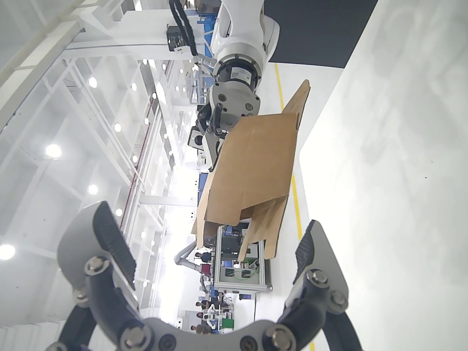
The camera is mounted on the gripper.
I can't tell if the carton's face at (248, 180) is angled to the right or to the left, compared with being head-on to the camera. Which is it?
left
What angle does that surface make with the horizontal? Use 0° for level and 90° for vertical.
71°
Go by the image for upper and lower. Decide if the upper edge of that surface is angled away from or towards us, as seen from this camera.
away
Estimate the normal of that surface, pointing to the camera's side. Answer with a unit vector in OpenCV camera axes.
[-0.24, -0.47, -0.85]
